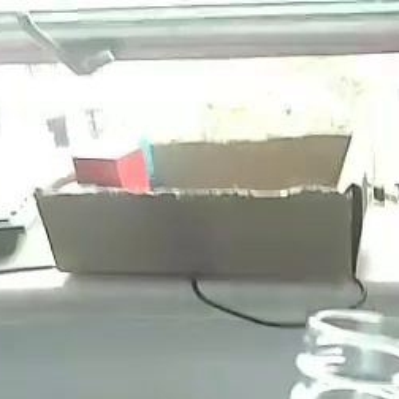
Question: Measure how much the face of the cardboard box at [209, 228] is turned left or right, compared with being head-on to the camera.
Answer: 16° left.

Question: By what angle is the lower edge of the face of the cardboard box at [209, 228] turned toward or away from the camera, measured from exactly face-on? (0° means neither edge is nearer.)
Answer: 28° away.

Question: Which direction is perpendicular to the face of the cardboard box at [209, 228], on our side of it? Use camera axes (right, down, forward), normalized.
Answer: (-0.26, 0.42, -0.87)

